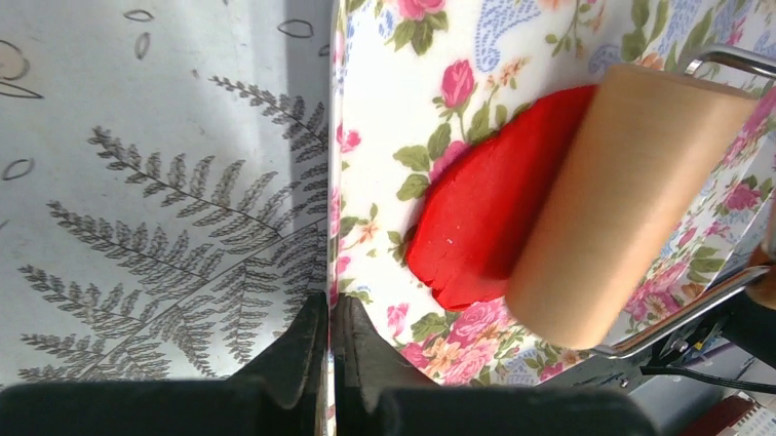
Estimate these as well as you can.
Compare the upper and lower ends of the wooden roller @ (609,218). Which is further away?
lower
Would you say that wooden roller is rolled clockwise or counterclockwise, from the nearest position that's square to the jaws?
CW
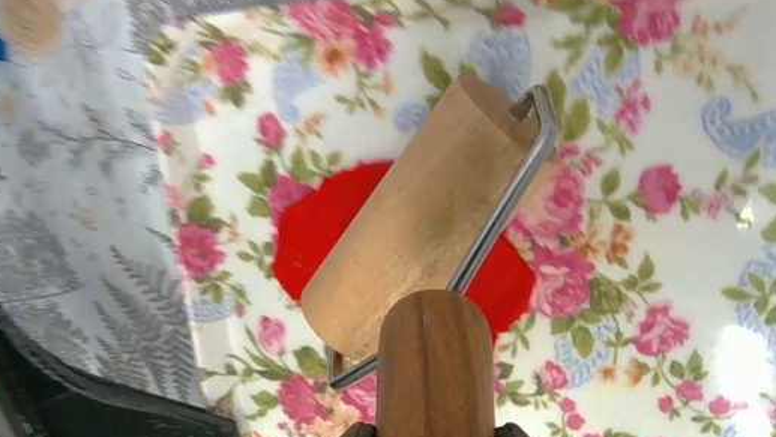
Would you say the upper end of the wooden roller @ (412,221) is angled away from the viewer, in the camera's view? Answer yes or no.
no
